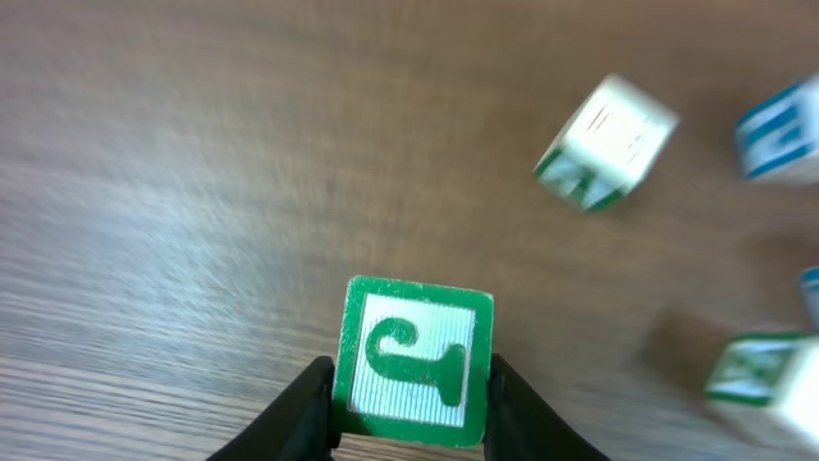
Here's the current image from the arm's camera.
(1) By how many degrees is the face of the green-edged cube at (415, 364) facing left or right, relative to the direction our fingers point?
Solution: 0 degrees
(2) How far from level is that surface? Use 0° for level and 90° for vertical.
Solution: 4 degrees
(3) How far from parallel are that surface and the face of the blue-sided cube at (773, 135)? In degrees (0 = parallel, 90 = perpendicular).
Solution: 88 degrees
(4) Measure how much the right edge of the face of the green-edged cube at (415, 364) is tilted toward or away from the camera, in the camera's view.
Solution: 1 degree away
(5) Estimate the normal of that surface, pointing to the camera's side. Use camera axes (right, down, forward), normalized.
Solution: (0.01, -0.27, -0.96)
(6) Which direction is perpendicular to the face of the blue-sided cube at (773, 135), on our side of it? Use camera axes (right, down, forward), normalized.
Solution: (-1.00, -0.01, -0.04)
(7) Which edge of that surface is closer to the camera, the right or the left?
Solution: right
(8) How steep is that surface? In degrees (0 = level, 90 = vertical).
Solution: 89 degrees
